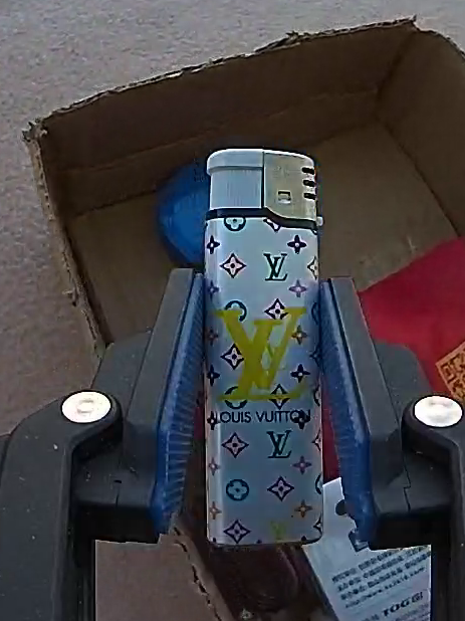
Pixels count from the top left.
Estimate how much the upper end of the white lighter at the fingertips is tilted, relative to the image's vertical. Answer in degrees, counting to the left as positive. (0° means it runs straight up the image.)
0
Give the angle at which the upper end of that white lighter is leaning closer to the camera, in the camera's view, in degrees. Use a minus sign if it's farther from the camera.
-2
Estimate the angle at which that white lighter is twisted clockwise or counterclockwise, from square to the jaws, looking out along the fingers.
0 degrees
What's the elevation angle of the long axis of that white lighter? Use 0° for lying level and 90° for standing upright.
13 degrees
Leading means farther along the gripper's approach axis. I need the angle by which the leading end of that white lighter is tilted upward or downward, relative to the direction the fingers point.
52 degrees up
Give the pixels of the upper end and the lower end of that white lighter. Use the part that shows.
column 262, row 149 and column 261, row 546
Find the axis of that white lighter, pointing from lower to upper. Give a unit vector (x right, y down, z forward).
(0.01, -1.00, 0.10)
